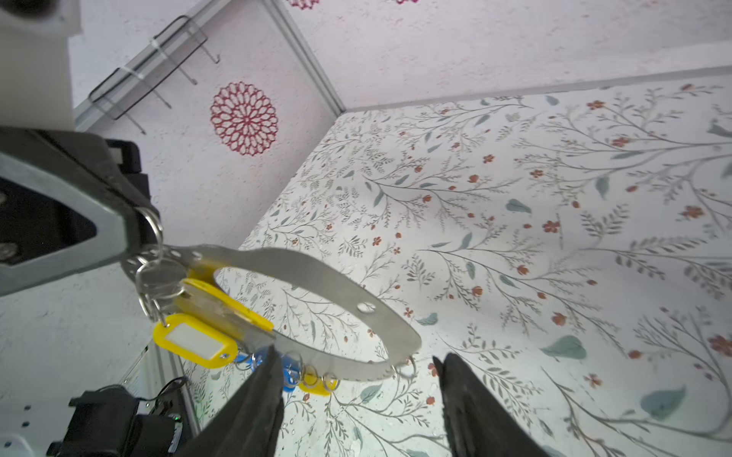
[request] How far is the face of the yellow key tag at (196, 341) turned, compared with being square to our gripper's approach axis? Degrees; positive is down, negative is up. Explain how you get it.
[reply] Normal (right, down, forward): [0.06, 0.55, -0.83]
Fingers: [-0.02, -0.47, 0.88]
Result: 6
